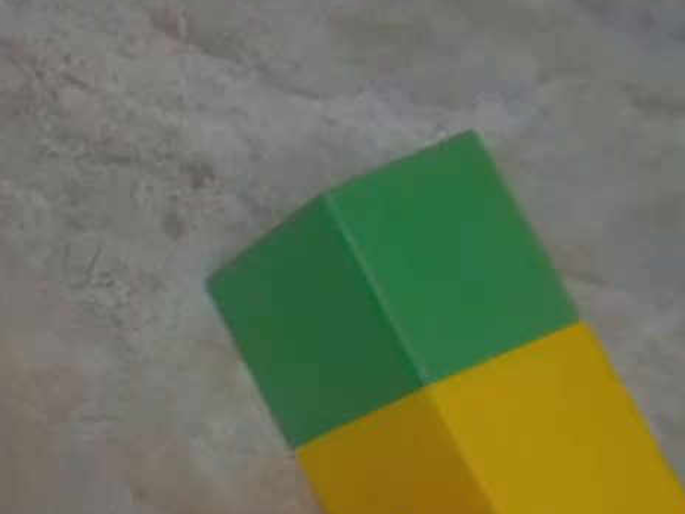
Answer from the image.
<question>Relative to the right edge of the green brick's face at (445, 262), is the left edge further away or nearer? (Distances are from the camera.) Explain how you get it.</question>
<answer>Normal (right, down, forward): (0.58, -0.42, -0.70)
Result: Nearer</answer>
